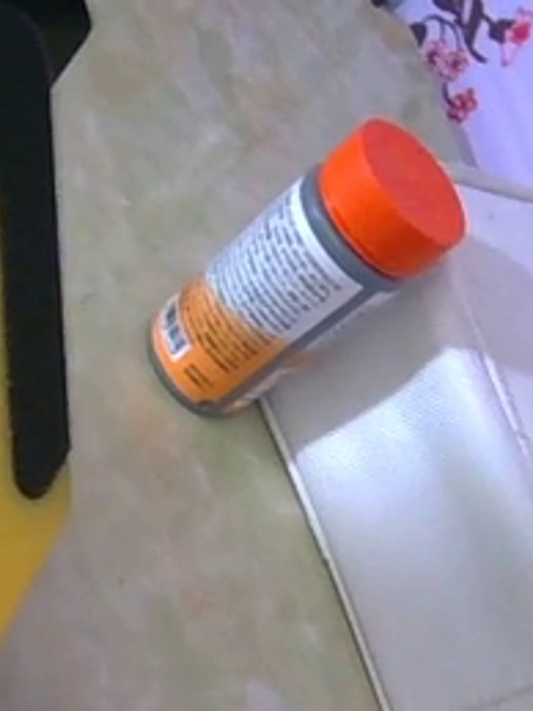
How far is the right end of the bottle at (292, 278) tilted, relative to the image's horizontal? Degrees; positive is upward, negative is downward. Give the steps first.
Ends: right (438, 160); left (164, 383)
Result: 39

